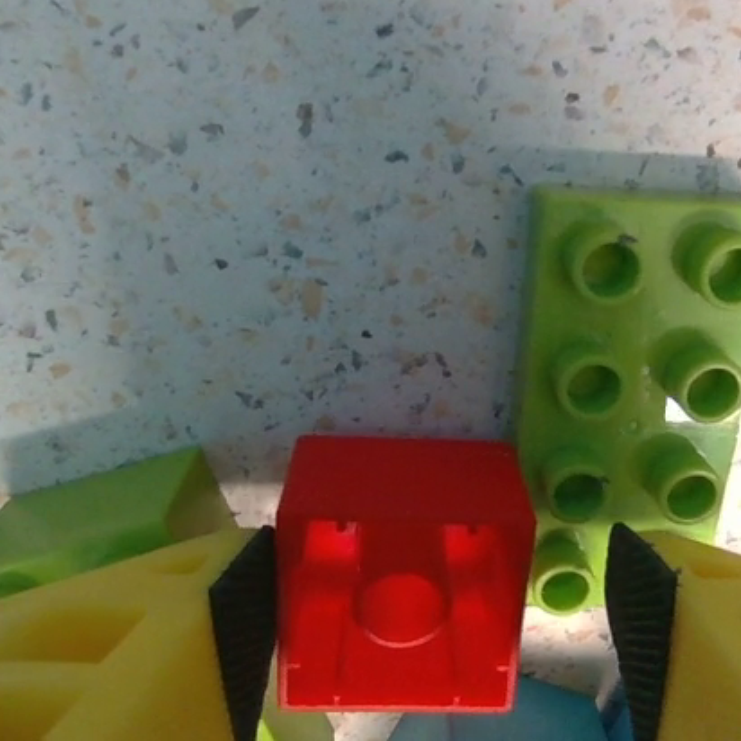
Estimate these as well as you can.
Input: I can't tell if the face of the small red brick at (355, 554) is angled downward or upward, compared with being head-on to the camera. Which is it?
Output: Down
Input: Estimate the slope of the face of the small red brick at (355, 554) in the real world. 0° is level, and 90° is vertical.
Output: 6°
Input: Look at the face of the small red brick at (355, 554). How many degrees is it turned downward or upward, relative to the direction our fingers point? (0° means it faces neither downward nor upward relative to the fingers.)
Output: 13° up
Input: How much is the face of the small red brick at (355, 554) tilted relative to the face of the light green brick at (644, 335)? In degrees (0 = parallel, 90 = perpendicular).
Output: 6°
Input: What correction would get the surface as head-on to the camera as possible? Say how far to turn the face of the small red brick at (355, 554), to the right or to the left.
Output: Turn it 5° right
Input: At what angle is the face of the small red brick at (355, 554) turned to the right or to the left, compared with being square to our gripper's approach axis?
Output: 2° right
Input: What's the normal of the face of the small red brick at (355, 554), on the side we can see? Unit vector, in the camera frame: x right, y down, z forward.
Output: [-0.07, 0.32, -0.95]
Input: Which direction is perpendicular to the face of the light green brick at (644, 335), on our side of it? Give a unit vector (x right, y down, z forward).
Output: [-0.09, 0.41, -0.91]
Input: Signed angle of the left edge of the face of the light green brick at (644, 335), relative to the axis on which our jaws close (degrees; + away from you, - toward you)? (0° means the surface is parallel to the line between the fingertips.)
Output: -1
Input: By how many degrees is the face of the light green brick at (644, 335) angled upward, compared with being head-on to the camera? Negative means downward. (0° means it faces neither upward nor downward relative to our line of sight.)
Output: -22
